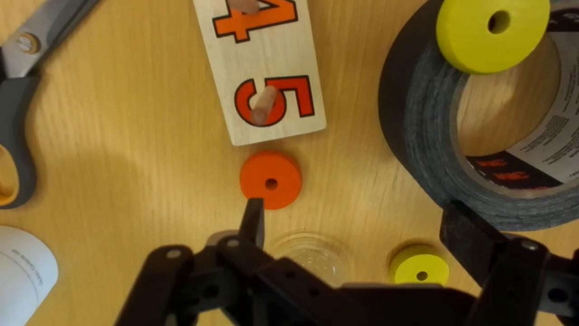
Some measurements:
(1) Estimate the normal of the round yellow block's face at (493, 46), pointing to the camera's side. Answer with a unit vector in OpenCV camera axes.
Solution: [0.00, 0.34, -0.94]
